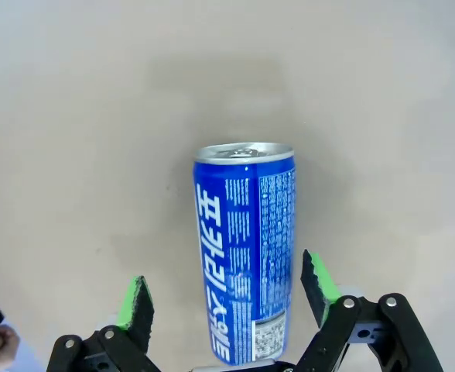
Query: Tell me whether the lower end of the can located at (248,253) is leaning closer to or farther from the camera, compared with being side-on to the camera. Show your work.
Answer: Ends: lower (244,365); upper (247,142)
Axis, upper to lower (right, down, forward): [0.03, 0.96, 0.27]
Result: Farther from the camera
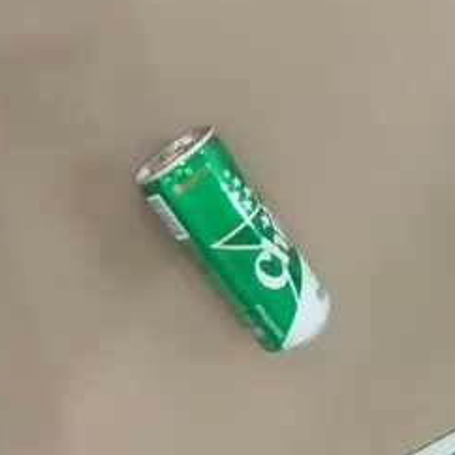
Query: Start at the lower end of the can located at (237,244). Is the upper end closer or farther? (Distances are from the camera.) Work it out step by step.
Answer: Ends: upper (167,146); lower (309,341)
Axis, lower to upper (right, down, forward): [-0.56, -0.77, -0.30]
Result: Closer
